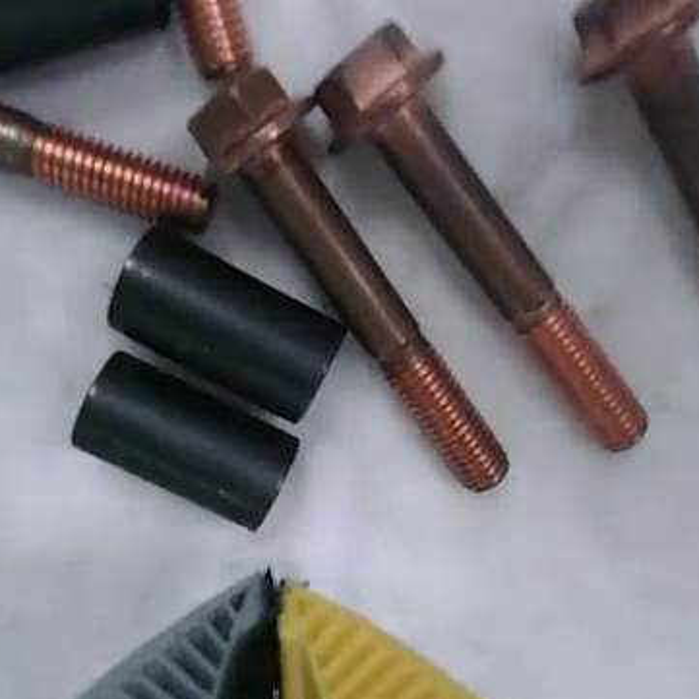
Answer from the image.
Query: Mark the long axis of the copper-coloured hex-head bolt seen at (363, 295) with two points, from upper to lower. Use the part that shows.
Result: (218, 90) and (497, 484)
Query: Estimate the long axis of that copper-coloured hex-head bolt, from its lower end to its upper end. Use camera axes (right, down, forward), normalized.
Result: (-0.58, -0.78, -0.22)
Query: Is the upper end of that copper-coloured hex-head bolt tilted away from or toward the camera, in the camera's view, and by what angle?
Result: Toward by 11 degrees
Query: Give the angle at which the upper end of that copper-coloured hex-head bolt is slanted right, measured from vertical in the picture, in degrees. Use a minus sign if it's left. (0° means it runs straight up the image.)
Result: -35
